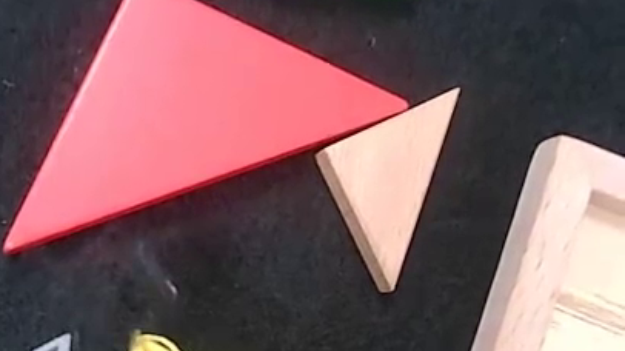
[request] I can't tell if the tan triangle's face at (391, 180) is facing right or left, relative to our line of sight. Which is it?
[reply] Right.
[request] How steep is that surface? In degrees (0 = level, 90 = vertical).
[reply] 3 deg.
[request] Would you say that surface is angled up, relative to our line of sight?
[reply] Yes.
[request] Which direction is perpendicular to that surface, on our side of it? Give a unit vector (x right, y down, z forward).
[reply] [0.31, -0.14, -0.94]
